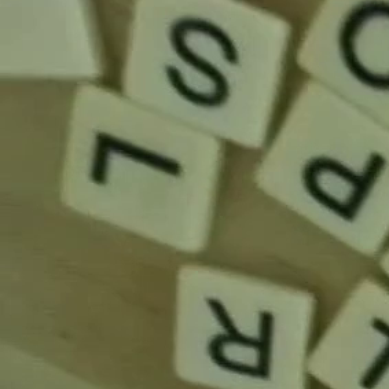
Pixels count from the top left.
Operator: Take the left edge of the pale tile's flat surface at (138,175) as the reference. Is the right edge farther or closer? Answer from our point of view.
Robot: Closer
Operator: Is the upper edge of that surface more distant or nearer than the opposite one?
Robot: Nearer
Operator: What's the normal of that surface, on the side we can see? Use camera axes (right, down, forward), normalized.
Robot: x=-0.49, y=0.21, z=-0.85
